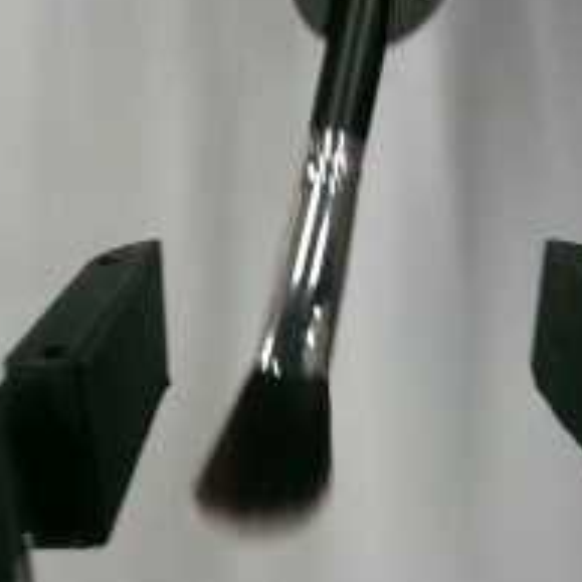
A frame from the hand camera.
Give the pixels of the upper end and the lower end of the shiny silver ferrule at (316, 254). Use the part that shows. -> (339, 130) and (292, 378)
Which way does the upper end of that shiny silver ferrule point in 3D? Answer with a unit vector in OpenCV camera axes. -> x=0.19, y=-0.98, z=-0.07
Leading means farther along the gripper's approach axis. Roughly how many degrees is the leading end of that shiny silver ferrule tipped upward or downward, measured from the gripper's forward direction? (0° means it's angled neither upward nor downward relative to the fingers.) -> Upward by 72 degrees
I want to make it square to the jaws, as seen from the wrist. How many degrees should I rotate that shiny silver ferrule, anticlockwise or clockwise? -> Turn it anticlockwise by 11 degrees
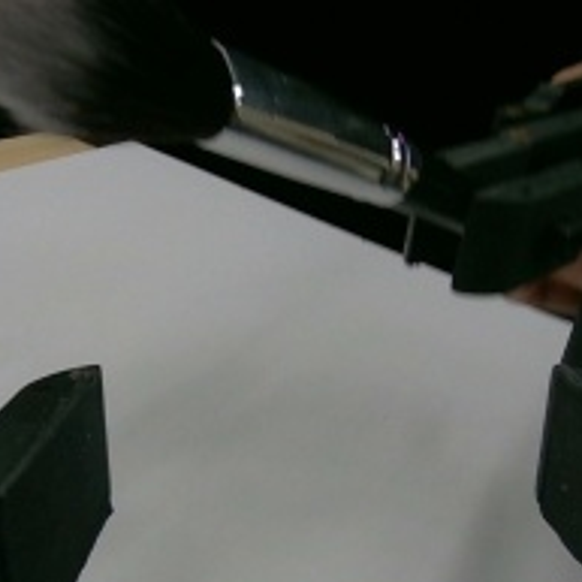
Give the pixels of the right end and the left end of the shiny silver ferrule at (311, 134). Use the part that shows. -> (415, 181) and (204, 85)
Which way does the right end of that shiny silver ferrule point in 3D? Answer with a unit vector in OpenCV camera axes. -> x=0.60, y=0.07, z=0.80
